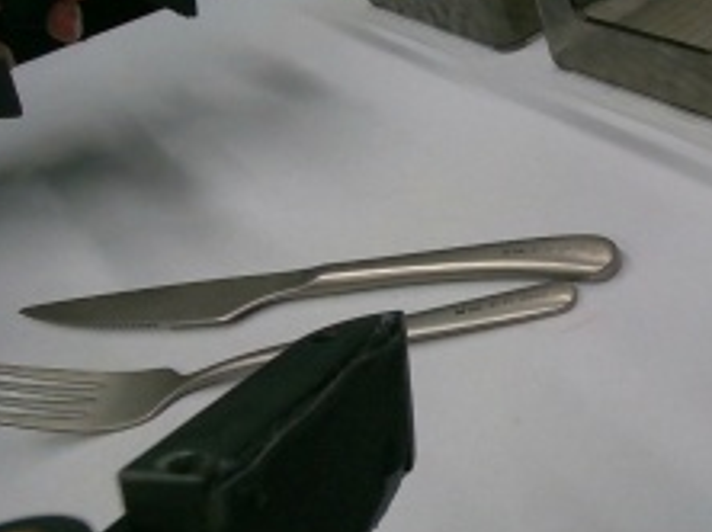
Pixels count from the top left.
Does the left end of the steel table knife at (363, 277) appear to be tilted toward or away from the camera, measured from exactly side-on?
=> away
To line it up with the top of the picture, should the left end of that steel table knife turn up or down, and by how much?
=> turn it up by 7 deg
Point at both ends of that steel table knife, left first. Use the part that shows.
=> (25, 321) and (616, 245)
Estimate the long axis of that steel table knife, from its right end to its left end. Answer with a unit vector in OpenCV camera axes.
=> [-0.85, 0.13, 0.51]
